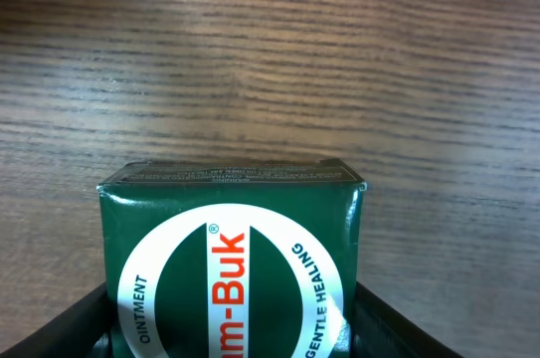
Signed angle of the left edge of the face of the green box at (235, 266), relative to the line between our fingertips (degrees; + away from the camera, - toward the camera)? 0
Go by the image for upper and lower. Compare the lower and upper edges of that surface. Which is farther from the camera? lower
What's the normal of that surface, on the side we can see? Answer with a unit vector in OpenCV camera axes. [0.10, 0.19, -0.98]
